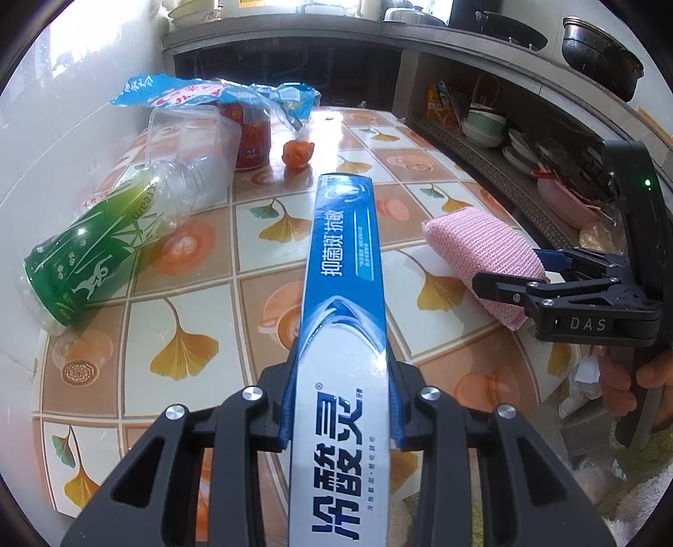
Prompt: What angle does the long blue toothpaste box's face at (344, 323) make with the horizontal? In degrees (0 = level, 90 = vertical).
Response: 4 degrees

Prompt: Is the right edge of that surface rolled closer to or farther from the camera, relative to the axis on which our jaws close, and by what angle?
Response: Farther from the camera by 2 degrees

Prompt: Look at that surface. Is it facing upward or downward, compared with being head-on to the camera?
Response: Upward

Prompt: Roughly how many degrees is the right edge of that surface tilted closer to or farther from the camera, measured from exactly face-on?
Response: Farther from the camera by 5 degrees

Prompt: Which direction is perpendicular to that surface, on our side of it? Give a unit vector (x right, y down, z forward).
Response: (0.05, -0.57, -0.82)

